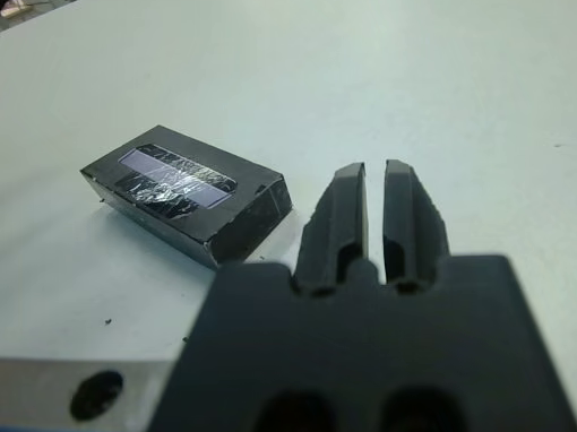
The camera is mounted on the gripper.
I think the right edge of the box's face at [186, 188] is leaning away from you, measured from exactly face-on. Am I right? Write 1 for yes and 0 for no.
0
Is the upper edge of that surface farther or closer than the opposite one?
Farther.
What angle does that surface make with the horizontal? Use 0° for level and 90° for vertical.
2°.
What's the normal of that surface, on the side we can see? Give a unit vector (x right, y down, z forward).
x=-0.27, y=-0.61, z=-0.74
